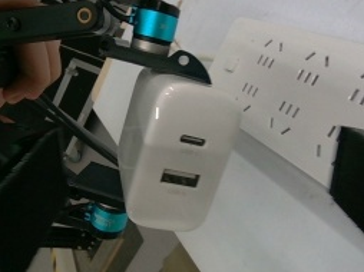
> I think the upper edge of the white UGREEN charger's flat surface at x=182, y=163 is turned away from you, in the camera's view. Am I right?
no
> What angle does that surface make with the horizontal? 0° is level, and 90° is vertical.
69 degrees
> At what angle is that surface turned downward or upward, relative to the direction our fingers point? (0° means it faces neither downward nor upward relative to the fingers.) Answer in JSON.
{"direction": "down", "degrees": 4}
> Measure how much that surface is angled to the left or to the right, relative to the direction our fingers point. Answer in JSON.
{"direction": "right", "degrees": 5}
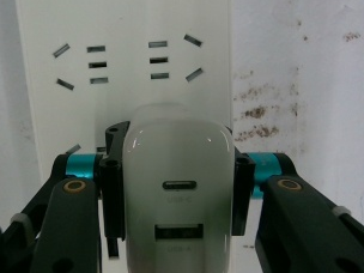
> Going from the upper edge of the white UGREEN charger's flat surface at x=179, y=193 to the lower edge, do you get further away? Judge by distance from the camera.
yes
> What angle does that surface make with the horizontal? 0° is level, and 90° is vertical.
2 degrees
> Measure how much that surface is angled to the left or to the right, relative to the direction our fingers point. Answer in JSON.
{"direction": "left", "degrees": 2}
